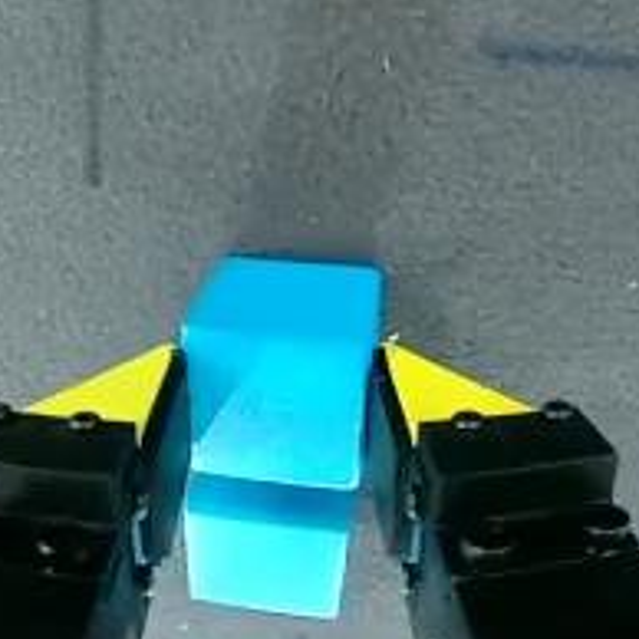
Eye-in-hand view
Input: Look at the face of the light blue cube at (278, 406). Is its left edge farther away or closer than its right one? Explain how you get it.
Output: Normal (right, down, forward): x=-0.09, y=0.47, z=-0.88
Result: farther away
